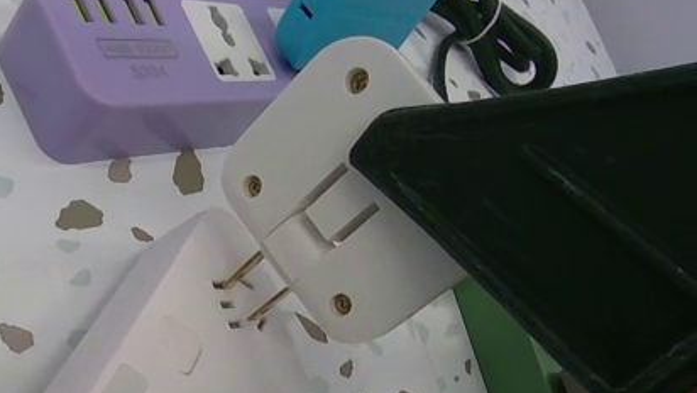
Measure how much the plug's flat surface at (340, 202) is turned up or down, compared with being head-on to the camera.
Up by 1°
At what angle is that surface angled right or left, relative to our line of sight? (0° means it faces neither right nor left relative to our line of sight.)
Left by 20°
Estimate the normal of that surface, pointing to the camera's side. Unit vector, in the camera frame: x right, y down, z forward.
[-0.33, -0.02, -0.95]
